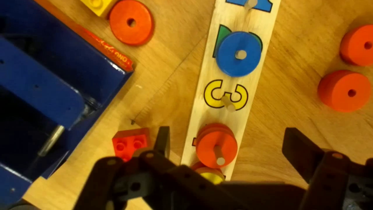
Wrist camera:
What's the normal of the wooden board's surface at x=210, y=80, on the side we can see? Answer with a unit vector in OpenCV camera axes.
[0.02, 0.24, -0.97]
